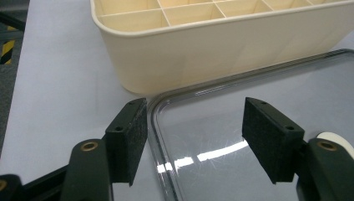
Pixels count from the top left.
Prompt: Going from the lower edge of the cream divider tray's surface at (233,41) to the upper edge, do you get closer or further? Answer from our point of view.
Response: Closer.

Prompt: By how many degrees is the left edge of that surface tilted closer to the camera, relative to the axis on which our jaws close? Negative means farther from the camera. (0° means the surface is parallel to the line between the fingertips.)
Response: 19

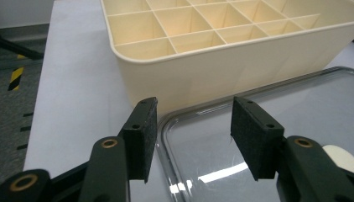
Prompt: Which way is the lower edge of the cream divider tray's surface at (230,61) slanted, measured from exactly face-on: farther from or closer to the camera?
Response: Farther.

